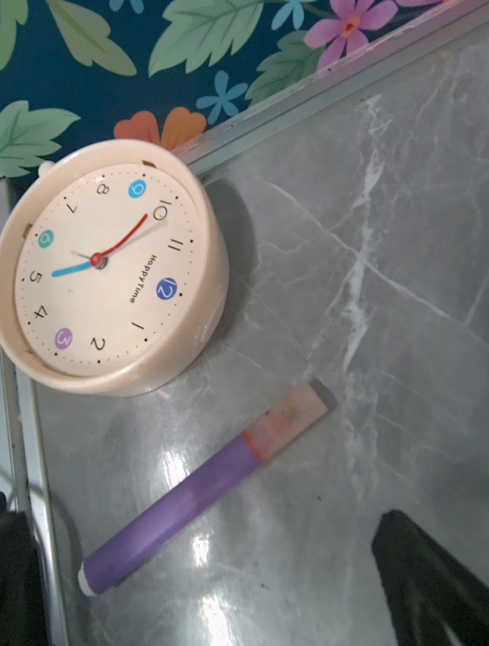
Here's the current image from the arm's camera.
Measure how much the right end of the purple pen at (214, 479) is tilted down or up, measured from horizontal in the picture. 39 degrees up
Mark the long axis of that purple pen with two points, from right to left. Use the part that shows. (327, 387) and (80, 588)
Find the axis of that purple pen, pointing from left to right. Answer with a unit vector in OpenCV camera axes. x=0.79, y=-0.62, z=0.06
